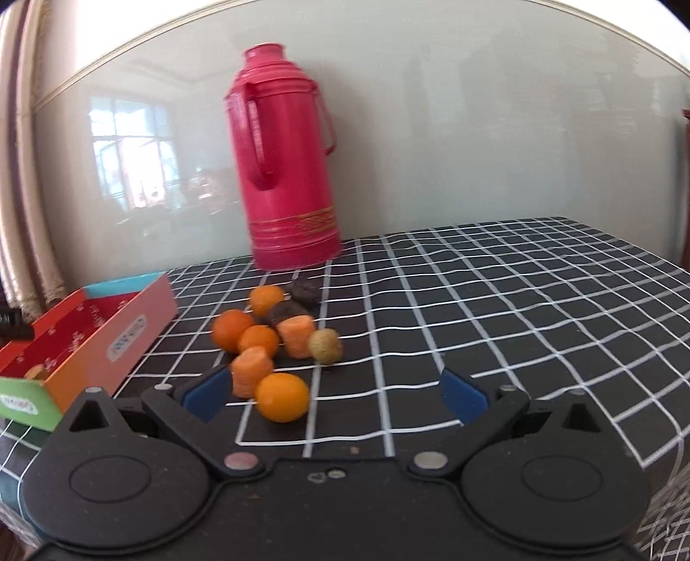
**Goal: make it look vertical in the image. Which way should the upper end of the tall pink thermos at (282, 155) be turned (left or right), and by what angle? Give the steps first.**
Ends: upper (270, 42); lower (298, 269)
Result: turn it right by 7°

